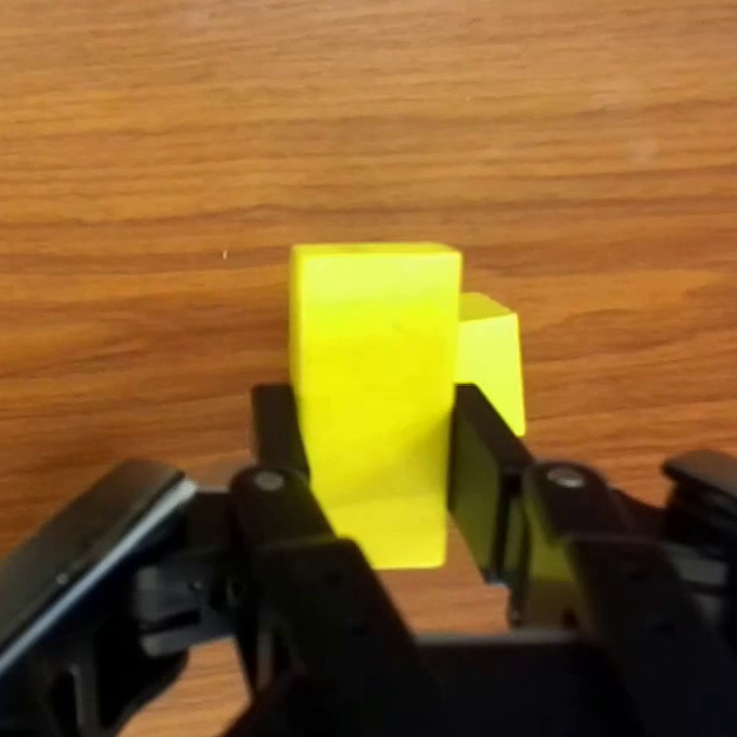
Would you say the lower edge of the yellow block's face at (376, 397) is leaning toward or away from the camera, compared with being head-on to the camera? Away from the camera
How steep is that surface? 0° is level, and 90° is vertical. 0°
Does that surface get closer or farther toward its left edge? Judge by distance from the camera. Closer
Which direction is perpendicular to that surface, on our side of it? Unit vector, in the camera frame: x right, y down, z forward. [0.19, 0.23, -0.95]
